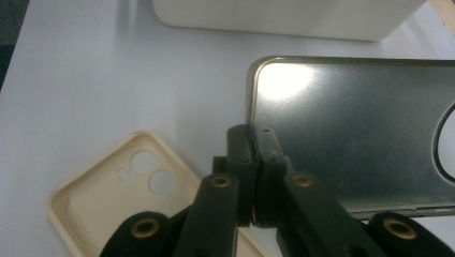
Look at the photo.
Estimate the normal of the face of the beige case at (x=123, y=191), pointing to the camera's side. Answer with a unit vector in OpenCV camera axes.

[0.18, -0.42, -0.89]

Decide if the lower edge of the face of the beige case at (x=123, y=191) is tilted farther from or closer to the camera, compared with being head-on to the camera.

Closer to the camera

